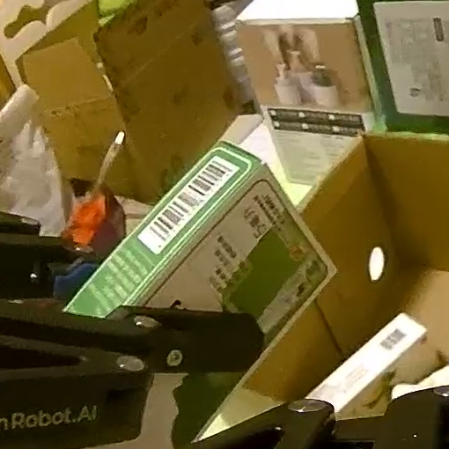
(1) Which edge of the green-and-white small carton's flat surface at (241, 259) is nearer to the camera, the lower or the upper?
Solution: The upper edge
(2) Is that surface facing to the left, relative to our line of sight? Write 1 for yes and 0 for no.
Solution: 0
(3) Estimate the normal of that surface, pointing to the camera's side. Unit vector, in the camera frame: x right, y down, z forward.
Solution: x=0.47, y=0.25, z=-0.85
